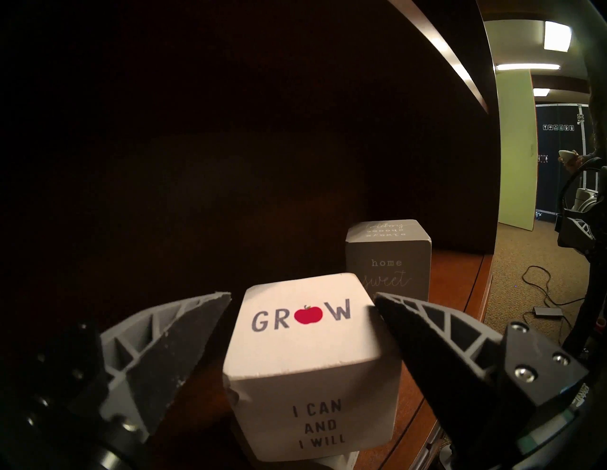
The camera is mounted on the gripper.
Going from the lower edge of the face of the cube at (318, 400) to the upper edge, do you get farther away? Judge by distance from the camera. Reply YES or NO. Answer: NO
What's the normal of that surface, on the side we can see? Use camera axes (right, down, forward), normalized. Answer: x=0.10, y=0.25, z=-0.96
